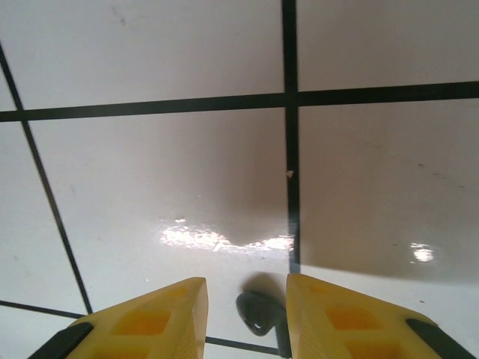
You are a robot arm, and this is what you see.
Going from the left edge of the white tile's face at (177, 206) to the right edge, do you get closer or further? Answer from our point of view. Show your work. Normal (right, down, forward): [-0.26, 0.36, -0.90]
Result: Closer
